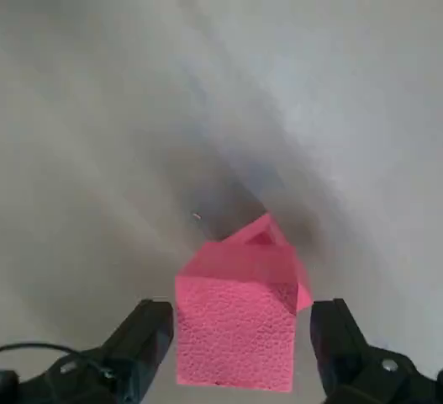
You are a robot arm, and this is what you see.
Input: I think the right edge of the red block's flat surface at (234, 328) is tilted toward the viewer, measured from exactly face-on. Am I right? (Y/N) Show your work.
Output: Normal (right, down, forward): (-0.20, 0.14, -0.97)
Result: Y
